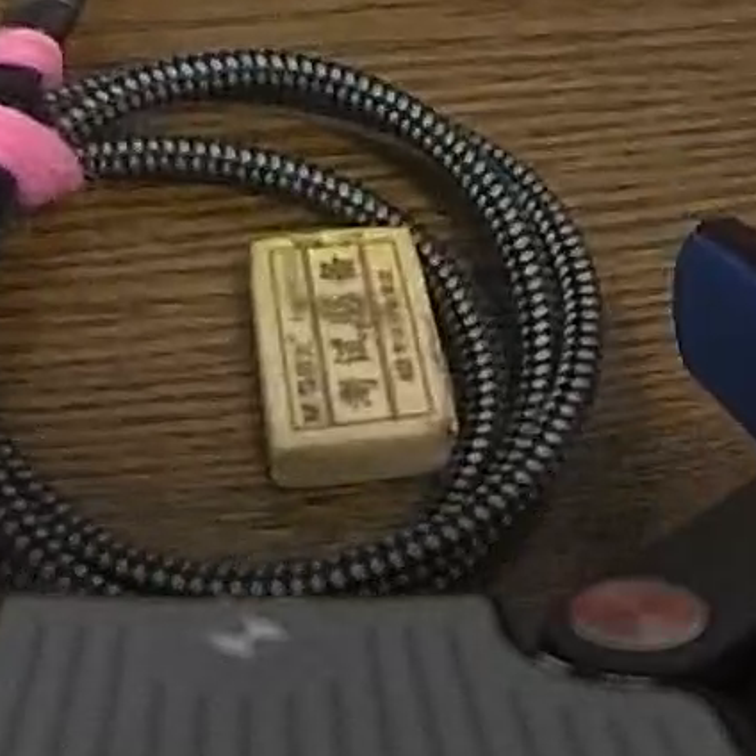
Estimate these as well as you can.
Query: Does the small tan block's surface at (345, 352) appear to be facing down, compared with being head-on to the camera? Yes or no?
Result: No
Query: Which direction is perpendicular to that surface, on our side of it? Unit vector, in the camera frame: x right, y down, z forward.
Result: x=0.05, y=-0.50, z=-0.86
